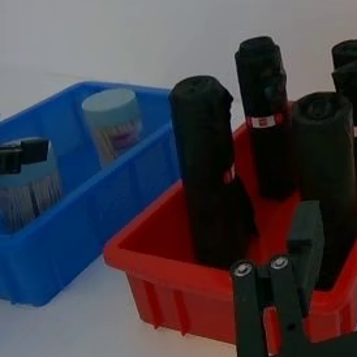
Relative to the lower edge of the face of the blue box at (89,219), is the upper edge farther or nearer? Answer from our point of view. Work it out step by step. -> Normal (right, down, forward): [0.81, 0.24, -0.53]
Result: nearer
